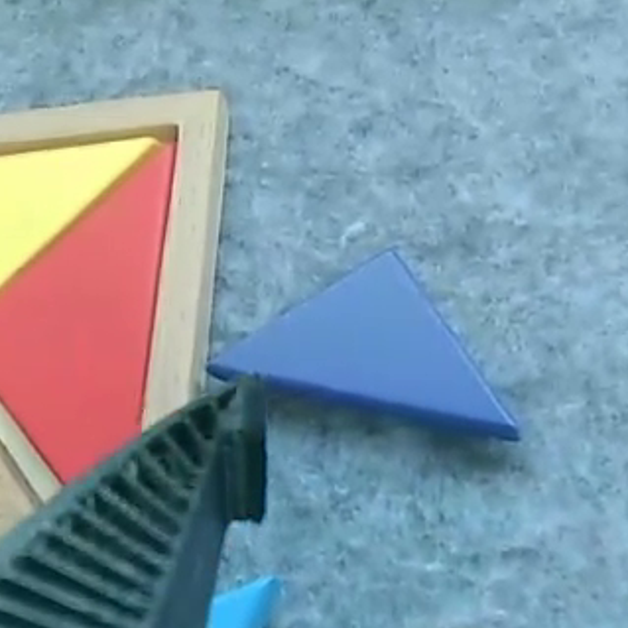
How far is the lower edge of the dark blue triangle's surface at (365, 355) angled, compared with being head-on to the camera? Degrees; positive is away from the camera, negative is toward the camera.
-20

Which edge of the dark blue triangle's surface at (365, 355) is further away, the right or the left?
left

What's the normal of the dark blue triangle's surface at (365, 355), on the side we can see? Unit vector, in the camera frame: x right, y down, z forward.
x=-0.26, y=-0.38, z=-0.89

